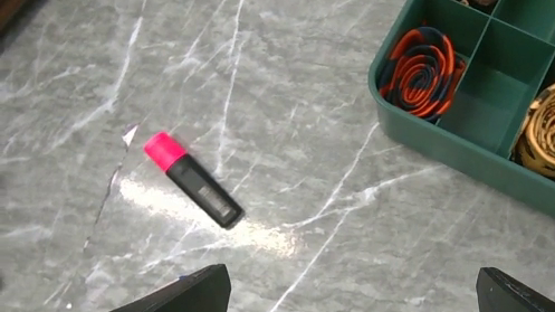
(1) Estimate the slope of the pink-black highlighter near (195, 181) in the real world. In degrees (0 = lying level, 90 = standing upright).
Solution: 3°
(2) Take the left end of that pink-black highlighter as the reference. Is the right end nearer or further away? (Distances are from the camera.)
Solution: Nearer
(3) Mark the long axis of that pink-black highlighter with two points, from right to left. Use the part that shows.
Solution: (236, 222) and (151, 138)
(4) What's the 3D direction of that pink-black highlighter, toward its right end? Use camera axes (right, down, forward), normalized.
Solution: [0.69, 0.66, -0.30]
